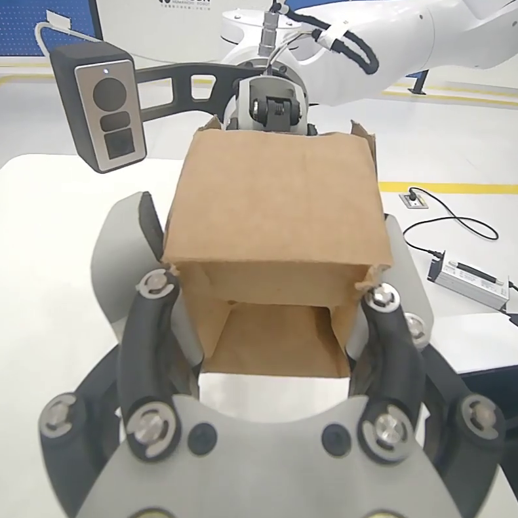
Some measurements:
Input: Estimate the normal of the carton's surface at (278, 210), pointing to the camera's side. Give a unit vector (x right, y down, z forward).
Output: [-0.06, -0.48, -0.88]
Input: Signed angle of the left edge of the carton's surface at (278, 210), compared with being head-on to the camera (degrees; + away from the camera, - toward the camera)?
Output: 0
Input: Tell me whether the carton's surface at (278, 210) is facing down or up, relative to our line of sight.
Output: Up
